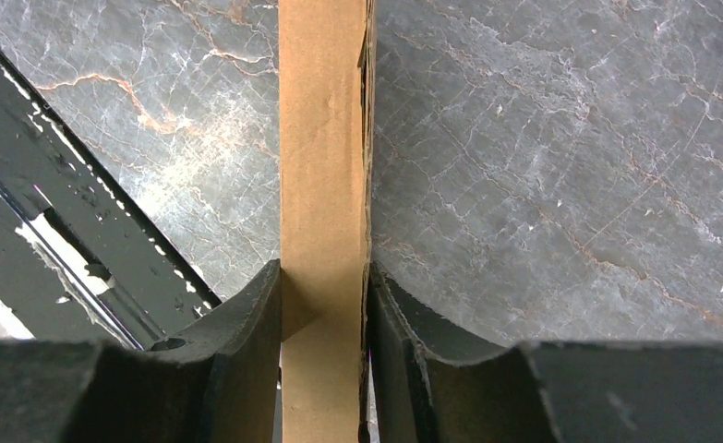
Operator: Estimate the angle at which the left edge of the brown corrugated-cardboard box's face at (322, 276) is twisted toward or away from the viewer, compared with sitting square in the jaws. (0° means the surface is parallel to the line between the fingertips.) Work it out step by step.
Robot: Normal (right, down, forward): x=-0.04, y=0.04, z=-1.00
Line between the fingertips: x=1.00, y=0.00, z=0.08
Result: 7° away.
